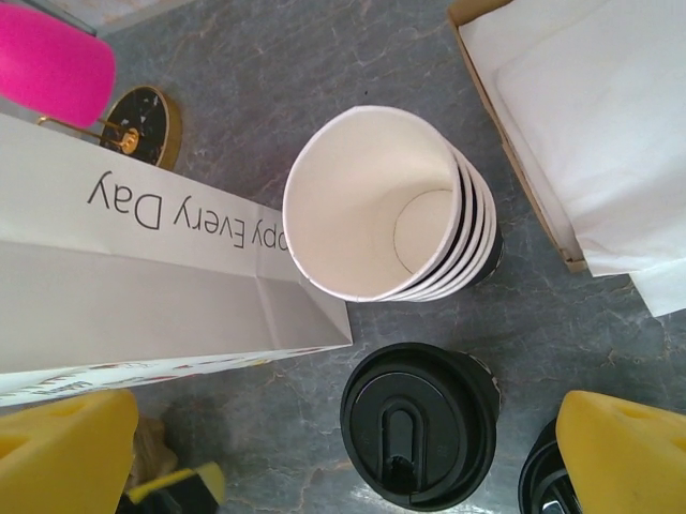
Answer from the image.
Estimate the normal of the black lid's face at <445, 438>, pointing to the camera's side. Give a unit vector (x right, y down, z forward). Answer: (-0.52, -0.12, -0.85)
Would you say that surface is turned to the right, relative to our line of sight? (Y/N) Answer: N
